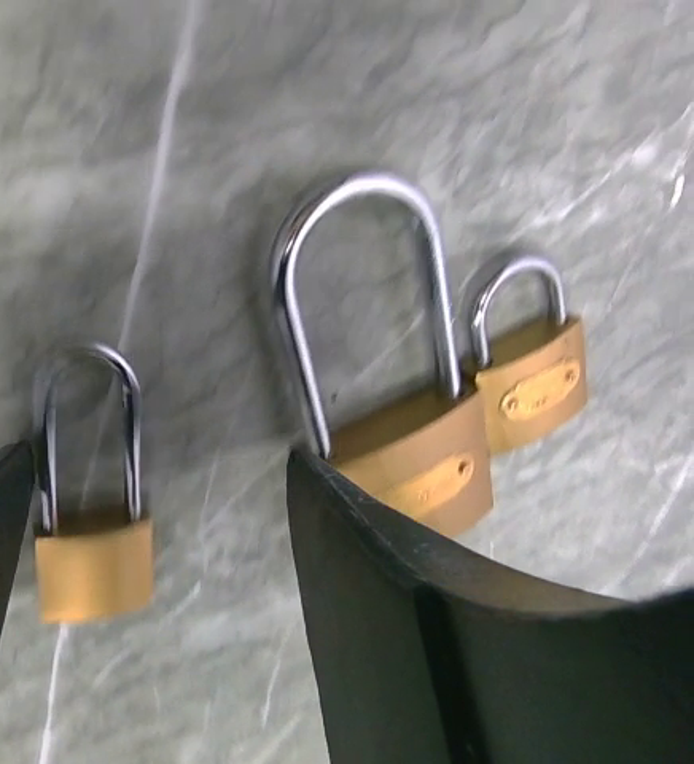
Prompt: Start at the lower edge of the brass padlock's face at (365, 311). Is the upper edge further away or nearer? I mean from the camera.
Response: Nearer

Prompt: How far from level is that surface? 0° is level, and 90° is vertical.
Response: 0 degrees

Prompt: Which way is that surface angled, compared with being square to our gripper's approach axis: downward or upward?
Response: Up

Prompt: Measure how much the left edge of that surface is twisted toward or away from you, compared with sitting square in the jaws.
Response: 17 degrees toward

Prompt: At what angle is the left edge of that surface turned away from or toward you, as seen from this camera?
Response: 34 degrees toward

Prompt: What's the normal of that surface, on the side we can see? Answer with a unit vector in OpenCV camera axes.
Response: [0.50, 0.38, -0.78]

